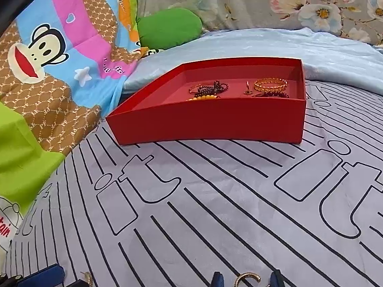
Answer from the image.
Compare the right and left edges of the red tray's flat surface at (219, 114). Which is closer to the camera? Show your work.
Normal (right, down, forward): x=-0.35, y=0.61, z=-0.71
Result: right
